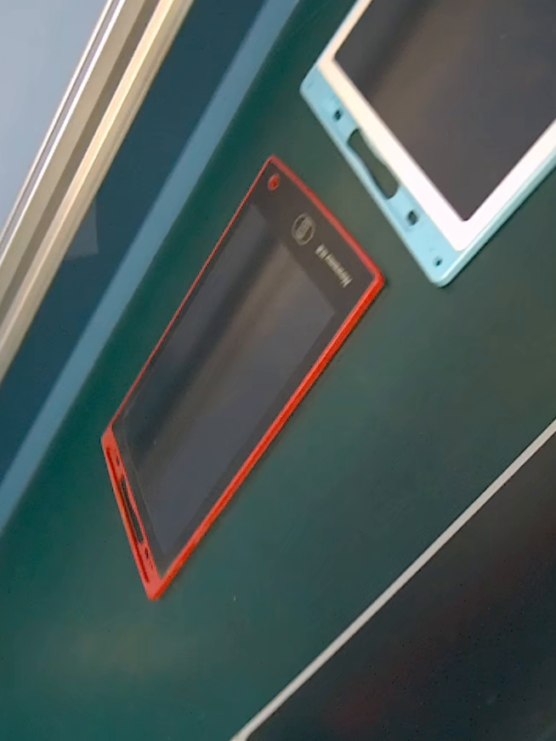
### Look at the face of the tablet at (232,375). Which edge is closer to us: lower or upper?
lower

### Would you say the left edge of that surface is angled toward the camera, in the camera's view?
no

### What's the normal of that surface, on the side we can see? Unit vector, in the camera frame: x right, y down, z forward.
x=-0.75, y=-0.30, z=-0.59

